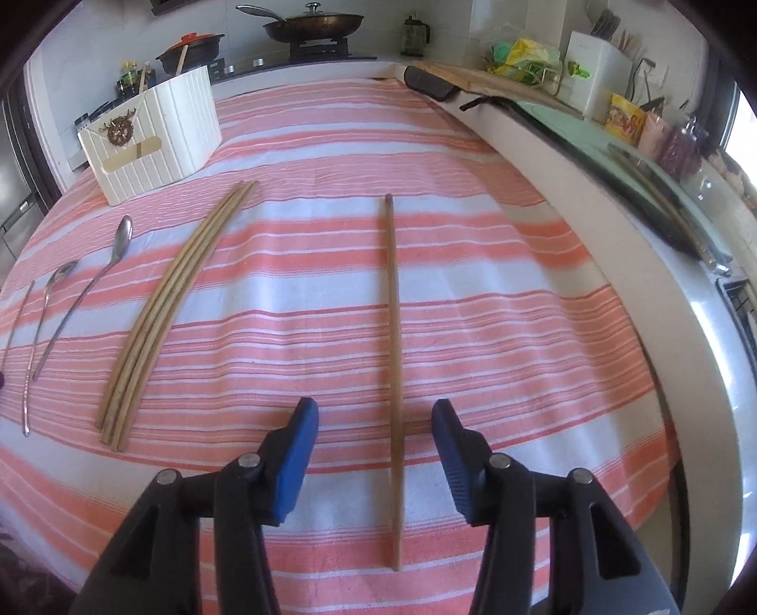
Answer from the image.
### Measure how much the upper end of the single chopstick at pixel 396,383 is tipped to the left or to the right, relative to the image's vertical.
left by 1 degree

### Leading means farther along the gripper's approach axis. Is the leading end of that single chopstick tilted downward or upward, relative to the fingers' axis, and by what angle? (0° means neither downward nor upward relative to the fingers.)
up by 42 degrees

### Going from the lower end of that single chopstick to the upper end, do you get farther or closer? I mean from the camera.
farther

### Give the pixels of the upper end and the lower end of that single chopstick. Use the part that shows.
388,194 and 397,570

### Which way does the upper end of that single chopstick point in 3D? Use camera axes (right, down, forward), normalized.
[0.00, -0.80, 0.60]

